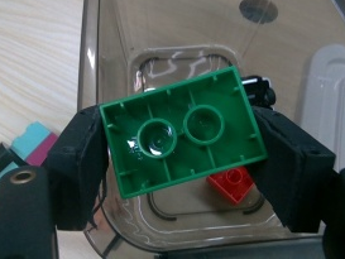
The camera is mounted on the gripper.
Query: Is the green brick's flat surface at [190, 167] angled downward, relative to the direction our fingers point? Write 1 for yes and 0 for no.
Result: 0
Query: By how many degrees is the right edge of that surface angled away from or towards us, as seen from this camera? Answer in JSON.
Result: {"direction": "away", "degrees": 3}
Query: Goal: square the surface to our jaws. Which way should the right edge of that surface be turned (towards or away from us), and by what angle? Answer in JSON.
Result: {"turn": "away", "degrees": 5}
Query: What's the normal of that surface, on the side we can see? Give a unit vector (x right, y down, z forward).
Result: x=-0.01, y=-0.07, z=-1.00
